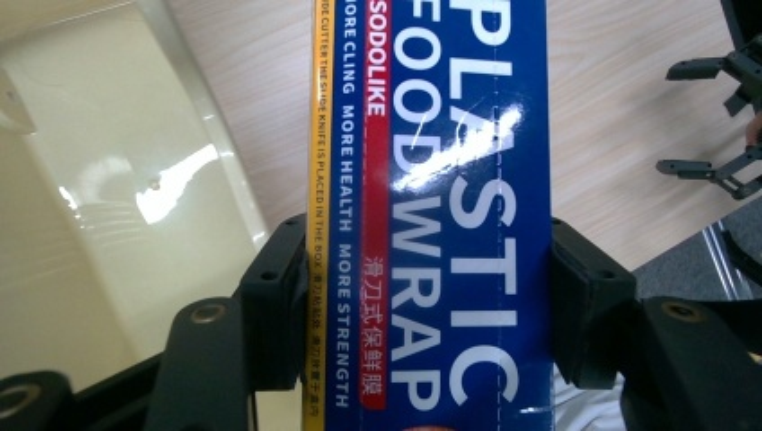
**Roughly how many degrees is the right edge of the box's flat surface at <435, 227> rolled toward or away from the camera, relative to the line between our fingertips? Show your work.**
Normal (right, down, forward): (0.07, -0.10, -0.99)
Line between the fingertips: (1.00, 0.00, 0.00)
Result: 4° away.

